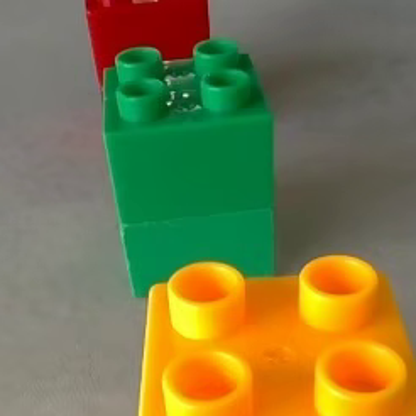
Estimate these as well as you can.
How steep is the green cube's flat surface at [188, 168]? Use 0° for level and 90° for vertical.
89 deg
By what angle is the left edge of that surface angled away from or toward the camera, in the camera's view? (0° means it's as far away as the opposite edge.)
toward the camera by 4 deg
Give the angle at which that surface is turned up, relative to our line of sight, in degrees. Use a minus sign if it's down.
-27
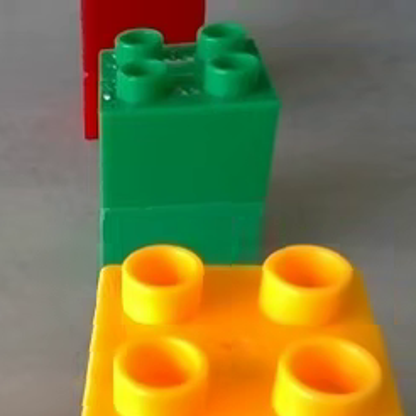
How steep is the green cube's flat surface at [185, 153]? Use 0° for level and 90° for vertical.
86 deg
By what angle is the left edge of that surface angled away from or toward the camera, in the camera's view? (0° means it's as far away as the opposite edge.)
toward the camera by 8 deg
